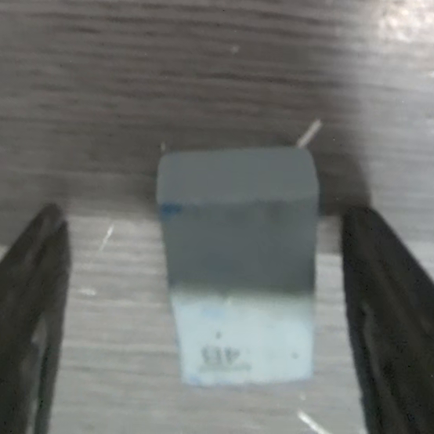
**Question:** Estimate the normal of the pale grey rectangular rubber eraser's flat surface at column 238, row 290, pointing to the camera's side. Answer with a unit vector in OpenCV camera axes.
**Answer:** x=0.05, y=0.75, z=-0.66

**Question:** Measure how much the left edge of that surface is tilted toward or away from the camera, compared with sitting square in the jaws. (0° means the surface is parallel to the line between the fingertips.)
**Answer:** Toward the camera by 1 degree

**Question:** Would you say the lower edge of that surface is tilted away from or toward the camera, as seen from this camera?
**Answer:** Away from the camera

